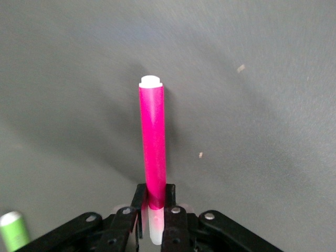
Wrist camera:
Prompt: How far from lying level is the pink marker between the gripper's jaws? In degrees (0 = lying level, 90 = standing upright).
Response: 0°

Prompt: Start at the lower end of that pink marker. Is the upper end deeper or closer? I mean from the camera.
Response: closer

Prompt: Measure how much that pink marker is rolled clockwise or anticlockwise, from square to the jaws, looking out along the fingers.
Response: 0°

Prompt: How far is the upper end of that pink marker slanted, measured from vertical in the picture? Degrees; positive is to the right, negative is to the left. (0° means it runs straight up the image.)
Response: -3

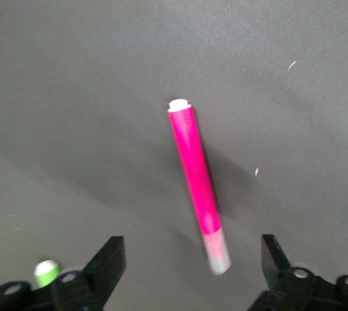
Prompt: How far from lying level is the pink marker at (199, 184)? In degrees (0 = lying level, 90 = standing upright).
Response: 1°

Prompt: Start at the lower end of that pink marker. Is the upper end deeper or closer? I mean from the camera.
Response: closer

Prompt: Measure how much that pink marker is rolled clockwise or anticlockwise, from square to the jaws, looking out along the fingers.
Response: 12° anticlockwise

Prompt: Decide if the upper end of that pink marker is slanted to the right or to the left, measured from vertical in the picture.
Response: left

